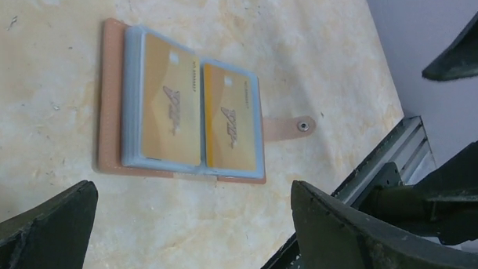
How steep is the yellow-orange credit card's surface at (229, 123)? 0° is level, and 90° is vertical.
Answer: 3 degrees
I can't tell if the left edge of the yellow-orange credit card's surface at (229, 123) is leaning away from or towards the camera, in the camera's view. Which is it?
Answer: Towards the camera
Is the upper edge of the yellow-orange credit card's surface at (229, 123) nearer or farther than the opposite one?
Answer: Farther
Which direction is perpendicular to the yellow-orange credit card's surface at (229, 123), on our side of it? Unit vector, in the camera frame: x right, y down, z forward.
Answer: (0.71, -0.20, -0.68)
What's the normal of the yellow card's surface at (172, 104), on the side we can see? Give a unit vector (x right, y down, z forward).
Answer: (0.80, -0.18, -0.57)
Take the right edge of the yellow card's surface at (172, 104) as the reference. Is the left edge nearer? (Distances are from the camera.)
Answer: Yes
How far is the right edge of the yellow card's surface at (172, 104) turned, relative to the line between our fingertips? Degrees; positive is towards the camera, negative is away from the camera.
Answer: -46
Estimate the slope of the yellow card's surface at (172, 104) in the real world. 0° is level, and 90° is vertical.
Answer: 6 degrees
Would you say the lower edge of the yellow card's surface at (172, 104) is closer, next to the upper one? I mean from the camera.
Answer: Yes
